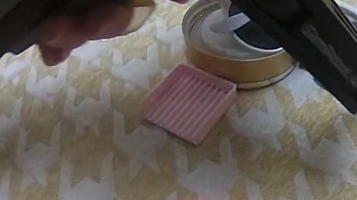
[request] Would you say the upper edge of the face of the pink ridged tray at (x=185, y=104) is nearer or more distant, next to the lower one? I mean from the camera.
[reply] More distant
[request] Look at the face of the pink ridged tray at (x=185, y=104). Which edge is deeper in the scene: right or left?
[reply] Left
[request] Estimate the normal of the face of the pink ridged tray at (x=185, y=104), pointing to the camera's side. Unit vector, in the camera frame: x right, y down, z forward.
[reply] x=-0.21, y=-0.62, z=-0.76
